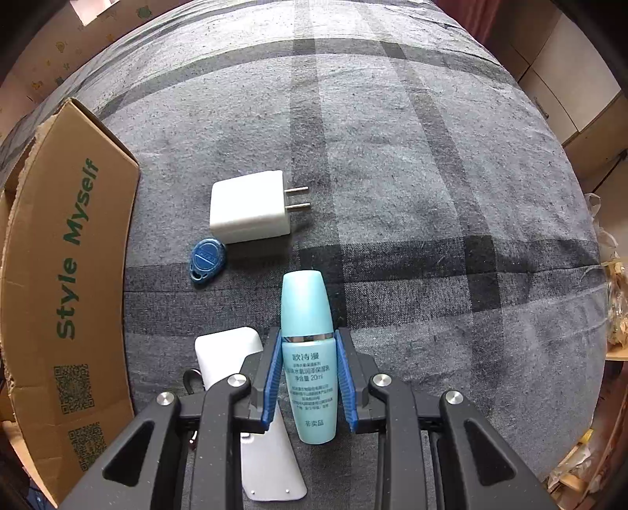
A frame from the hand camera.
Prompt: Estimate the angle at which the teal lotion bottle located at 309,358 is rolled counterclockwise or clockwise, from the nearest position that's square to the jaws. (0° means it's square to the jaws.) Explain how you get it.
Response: Ends: upper 301,270; lower 317,444
Axis, lower to upper (right, down, forward): x=-0.09, y=-0.98, z=0.20
Fingers: x=-0.02, y=-0.19, z=0.98
Result: 6° counterclockwise

